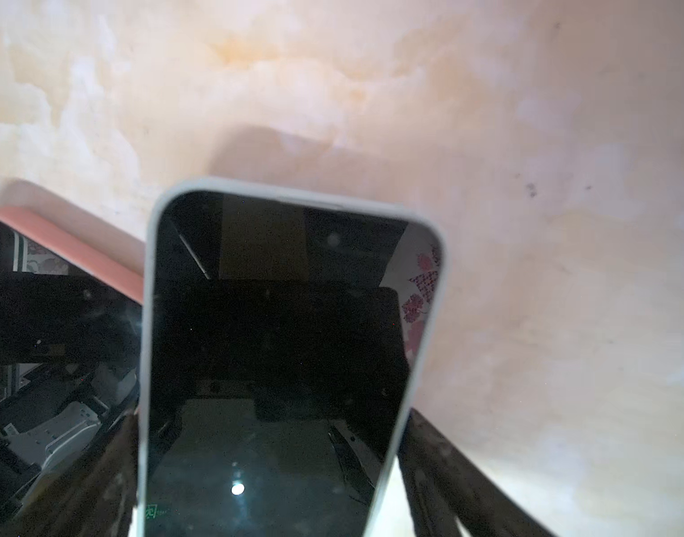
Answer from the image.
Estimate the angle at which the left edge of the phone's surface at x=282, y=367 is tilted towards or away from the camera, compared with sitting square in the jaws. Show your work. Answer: Normal (right, down, forward): (0.22, 0.27, -0.94)
Line between the fingertips: (0.97, -0.01, 0.25)
Result: 1 deg away from the camera.
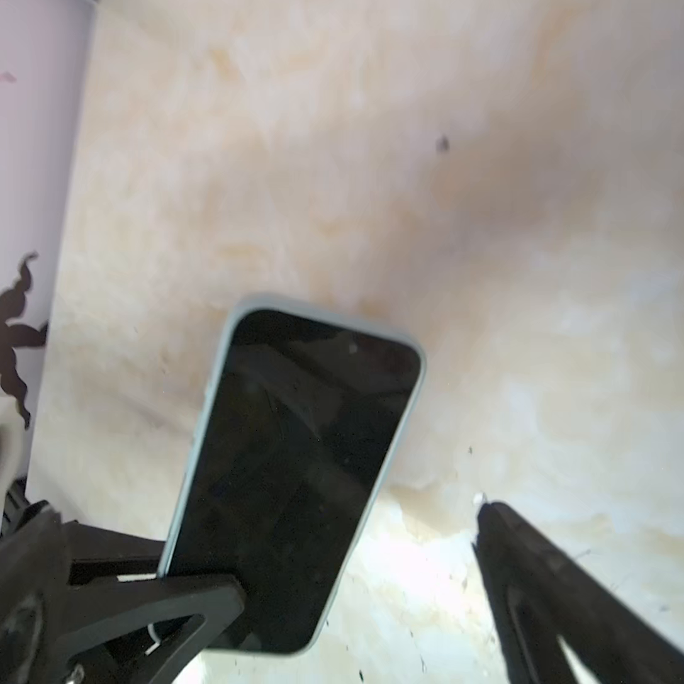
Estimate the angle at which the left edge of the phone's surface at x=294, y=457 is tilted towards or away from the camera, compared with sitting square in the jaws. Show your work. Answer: Normal (right, down, forward): (0.26, 0.42, -0.87)
Line between the fingertips: (0.98, -0.01, 0.17)
Result: 6 deg towards the camera.
